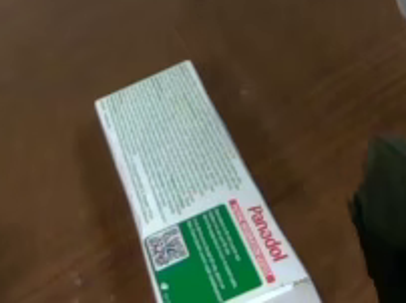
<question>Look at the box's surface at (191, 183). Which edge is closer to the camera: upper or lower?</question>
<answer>lower</answer>
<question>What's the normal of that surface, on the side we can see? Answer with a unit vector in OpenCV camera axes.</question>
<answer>(-0.26, -0.64, -0.72)</answer>
